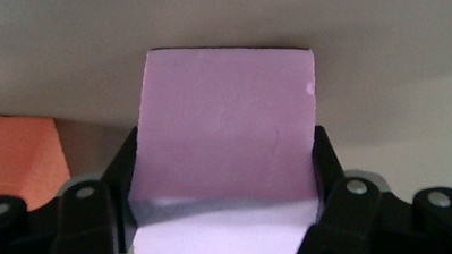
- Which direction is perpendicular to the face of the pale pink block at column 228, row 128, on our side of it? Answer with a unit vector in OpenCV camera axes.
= (-0.05, -0.33, -0.94)
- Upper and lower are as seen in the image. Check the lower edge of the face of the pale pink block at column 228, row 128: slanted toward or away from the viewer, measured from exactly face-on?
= Toward.
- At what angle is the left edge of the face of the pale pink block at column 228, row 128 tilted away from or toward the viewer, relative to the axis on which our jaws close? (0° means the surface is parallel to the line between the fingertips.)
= 1 deg toward.
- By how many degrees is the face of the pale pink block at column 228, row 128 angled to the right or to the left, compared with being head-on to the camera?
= 3 deg left.
